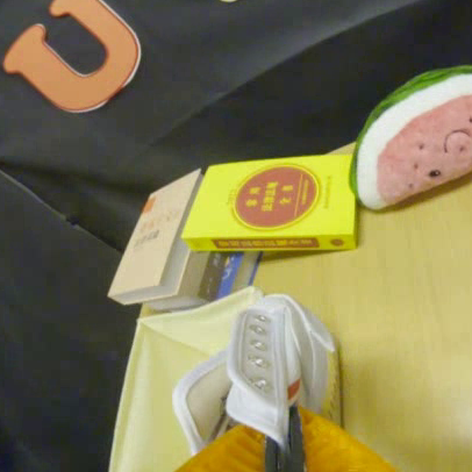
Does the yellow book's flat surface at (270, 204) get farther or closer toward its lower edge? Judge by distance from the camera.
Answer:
Closer
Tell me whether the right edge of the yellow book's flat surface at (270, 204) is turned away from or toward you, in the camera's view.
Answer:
Toward
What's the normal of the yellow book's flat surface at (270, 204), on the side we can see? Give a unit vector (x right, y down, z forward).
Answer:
(-0.34, -0.54, -0.77)
